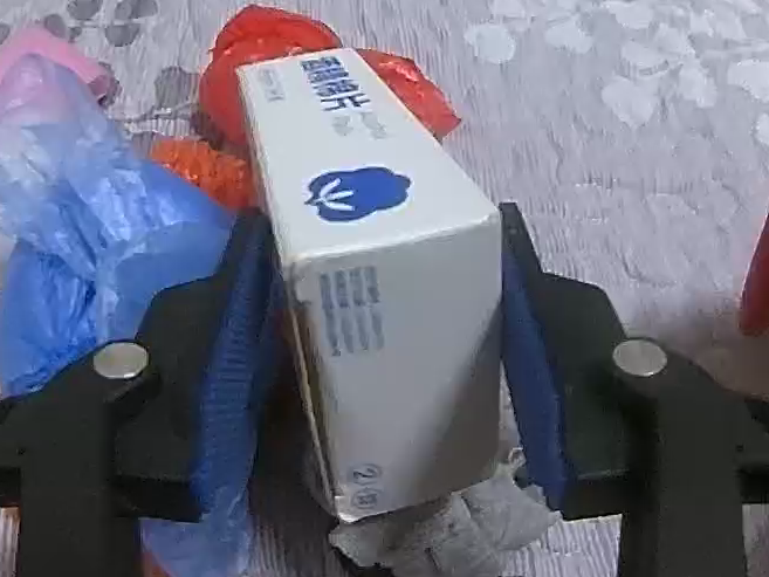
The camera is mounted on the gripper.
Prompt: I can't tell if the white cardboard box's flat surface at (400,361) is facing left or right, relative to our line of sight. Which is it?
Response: right

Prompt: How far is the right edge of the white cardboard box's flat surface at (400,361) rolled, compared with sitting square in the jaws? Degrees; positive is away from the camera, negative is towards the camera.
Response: 13

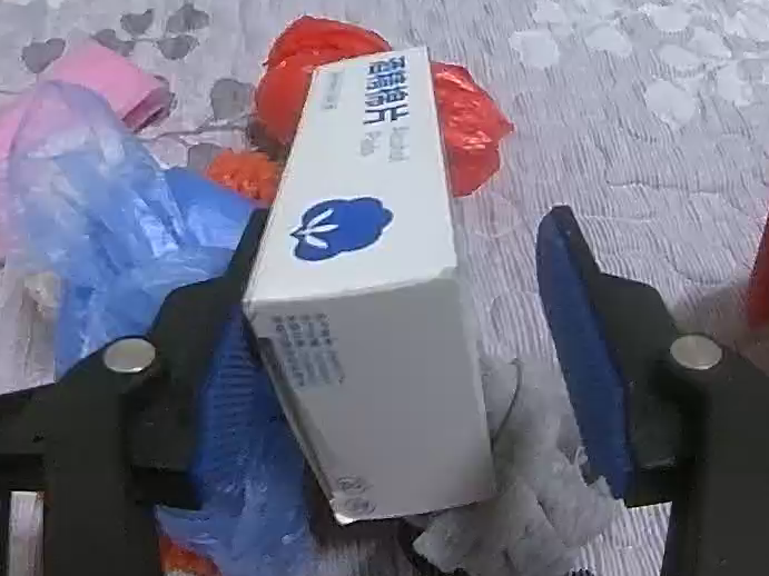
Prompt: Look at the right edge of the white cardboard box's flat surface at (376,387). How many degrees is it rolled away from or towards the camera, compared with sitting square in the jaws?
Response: 2 degrees away

